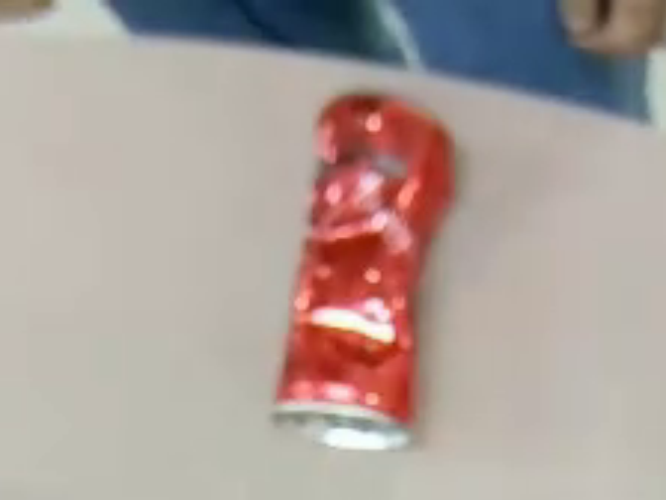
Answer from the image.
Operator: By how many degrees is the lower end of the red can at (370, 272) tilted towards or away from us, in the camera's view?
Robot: towards us by 23 degrees
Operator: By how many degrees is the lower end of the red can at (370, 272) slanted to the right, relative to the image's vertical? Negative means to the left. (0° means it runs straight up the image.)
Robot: -7
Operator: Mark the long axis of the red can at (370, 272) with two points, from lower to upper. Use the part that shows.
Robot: (348, 447) and (391, 97)
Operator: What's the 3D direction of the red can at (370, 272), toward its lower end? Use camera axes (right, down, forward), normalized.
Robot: [-0.12, 0.91, -0.39]
